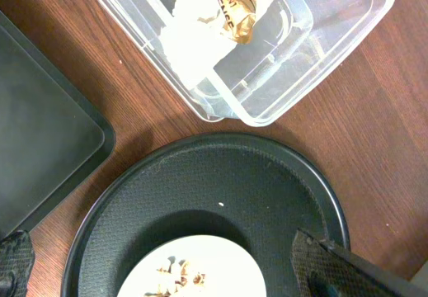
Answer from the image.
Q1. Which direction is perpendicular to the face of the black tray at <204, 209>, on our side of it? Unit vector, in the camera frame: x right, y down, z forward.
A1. [0.39, 0.10, -0.92]

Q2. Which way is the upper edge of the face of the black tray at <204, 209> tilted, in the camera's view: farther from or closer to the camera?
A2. Closer.

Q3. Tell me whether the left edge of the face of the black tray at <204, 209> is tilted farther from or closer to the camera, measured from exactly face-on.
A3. Closer.

